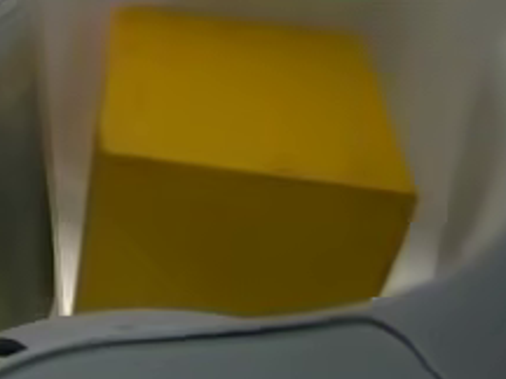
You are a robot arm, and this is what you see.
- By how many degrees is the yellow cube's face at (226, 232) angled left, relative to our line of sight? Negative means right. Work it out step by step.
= Normal (right, down, forward): x=0.09, y=0.53, z=-0.84
Result: -4
